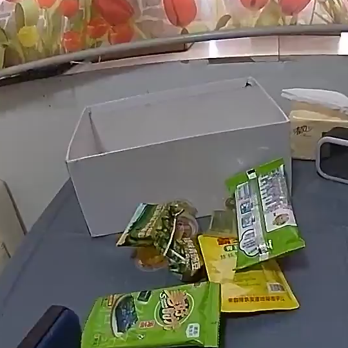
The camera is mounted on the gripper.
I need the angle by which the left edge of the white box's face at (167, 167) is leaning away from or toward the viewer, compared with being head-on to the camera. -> Toward the viewer by 4 degrees
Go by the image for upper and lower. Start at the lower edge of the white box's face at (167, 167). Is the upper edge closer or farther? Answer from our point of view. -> Closer
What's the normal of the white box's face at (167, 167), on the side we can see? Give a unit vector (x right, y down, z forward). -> (0.07, 0.49, -0.87)
